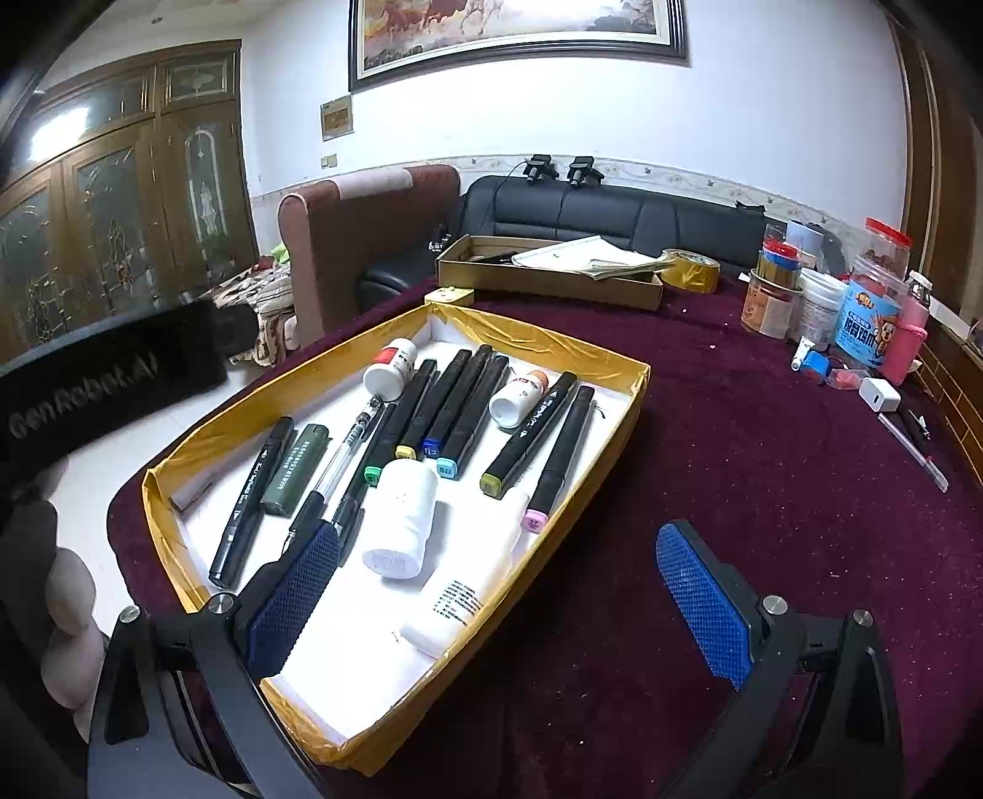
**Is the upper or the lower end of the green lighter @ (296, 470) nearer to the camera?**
Lower.

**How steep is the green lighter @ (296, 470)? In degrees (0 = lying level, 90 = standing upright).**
1 degree.

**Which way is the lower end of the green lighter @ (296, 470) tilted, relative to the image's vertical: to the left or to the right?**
Left.

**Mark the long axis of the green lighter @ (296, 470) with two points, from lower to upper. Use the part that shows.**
(272, 517) and (323, 424)

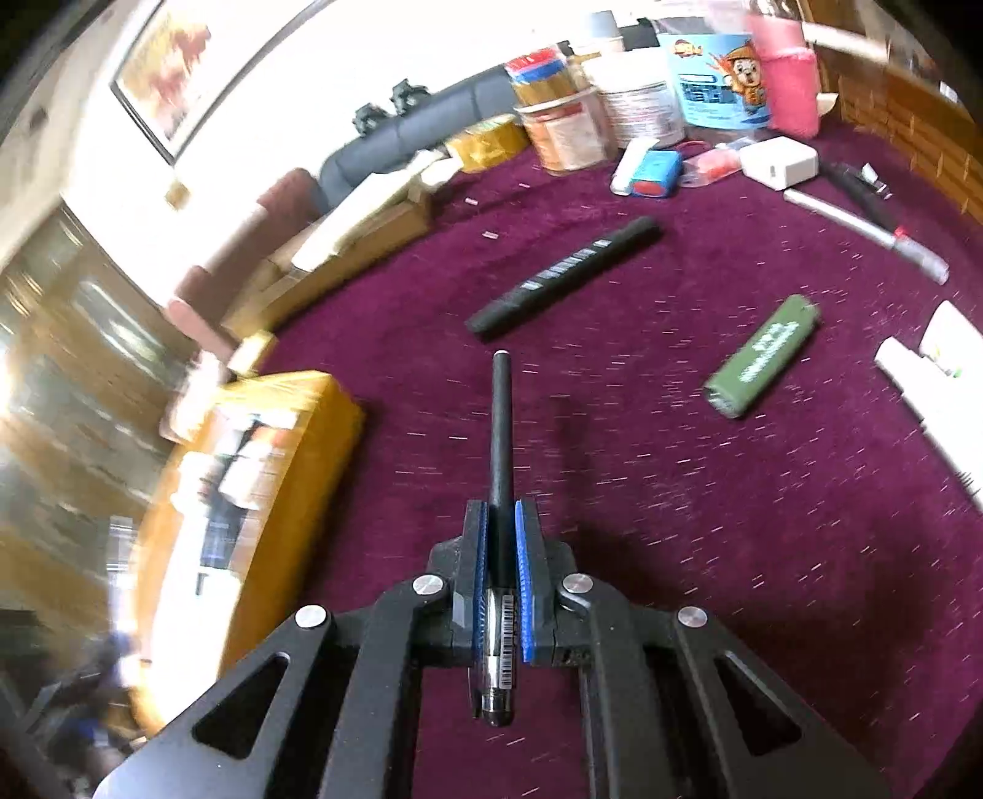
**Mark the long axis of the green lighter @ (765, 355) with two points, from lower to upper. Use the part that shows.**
(715, 407) and (812, 301)

